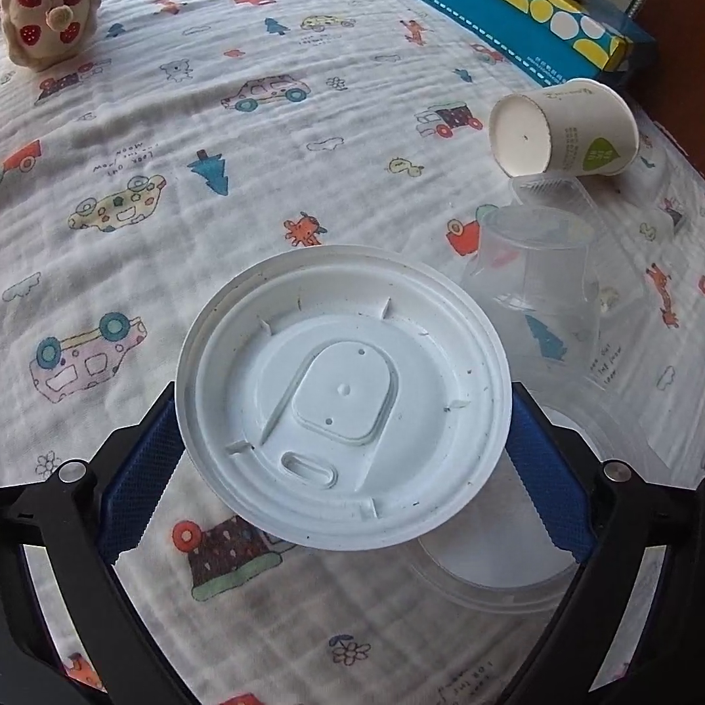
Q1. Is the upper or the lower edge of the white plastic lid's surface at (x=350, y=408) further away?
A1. Upper

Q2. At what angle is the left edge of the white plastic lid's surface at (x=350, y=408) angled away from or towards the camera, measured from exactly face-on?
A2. Towards by 1°

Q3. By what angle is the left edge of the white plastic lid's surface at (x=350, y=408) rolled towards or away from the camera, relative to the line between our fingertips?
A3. 0°

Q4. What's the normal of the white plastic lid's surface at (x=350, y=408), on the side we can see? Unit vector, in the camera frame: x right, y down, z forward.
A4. x=0.03, y=-0.38, z=-0.93

